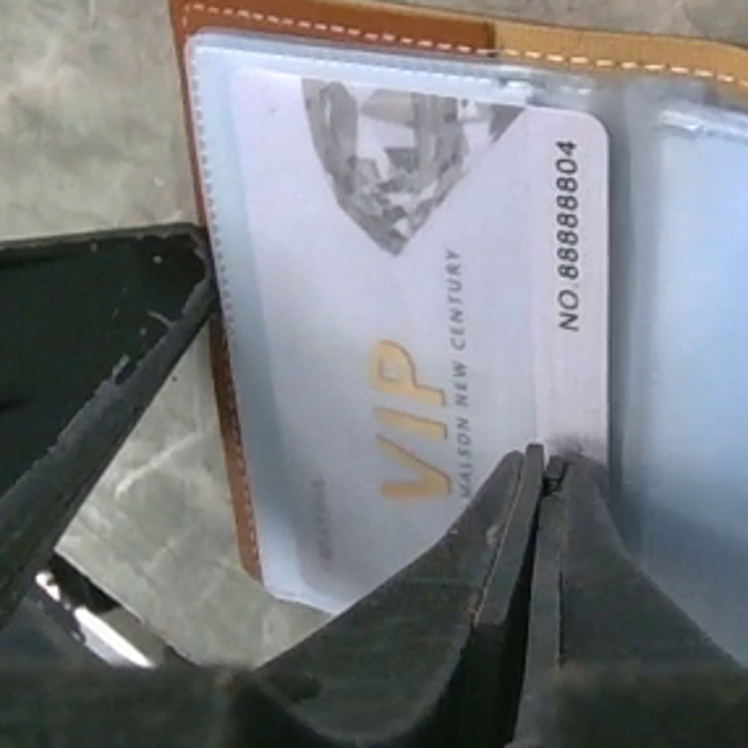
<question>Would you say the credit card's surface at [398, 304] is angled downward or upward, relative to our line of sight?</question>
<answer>Downward</answer>
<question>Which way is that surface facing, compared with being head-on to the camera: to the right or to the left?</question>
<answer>To the left</answer>
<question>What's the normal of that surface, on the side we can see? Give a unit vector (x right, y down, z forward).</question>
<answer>(-0.59, 0.46, -0.67)</answer>
